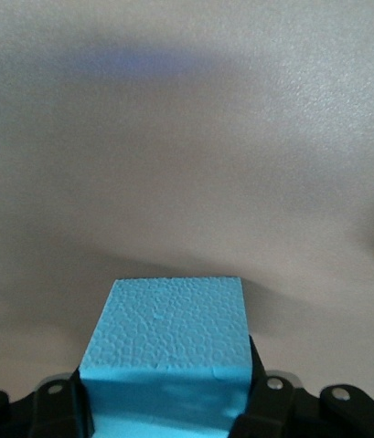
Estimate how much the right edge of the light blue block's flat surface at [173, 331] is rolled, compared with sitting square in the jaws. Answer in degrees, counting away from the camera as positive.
-1

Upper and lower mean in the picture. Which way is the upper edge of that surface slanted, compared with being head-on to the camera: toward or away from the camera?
Away

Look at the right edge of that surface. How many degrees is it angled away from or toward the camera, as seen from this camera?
Toward by 5 deg

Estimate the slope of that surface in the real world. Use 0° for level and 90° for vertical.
88 deg

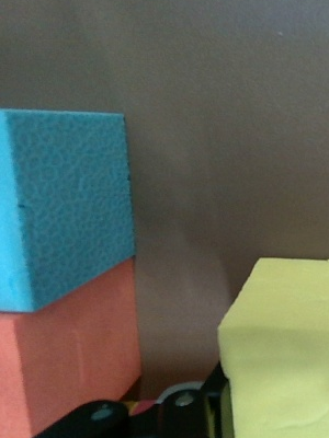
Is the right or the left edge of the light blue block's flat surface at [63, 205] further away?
Right

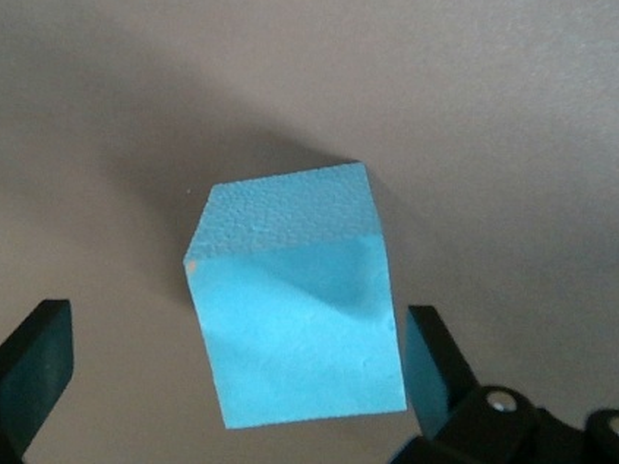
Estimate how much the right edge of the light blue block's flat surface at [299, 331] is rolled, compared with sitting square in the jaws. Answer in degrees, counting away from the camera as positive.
-3

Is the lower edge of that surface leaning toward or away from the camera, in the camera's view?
Away

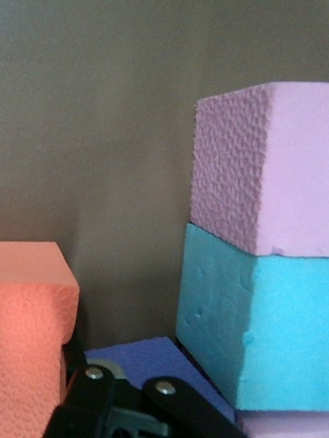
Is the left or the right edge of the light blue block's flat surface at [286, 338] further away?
Right

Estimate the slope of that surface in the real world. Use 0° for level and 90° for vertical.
3 deg

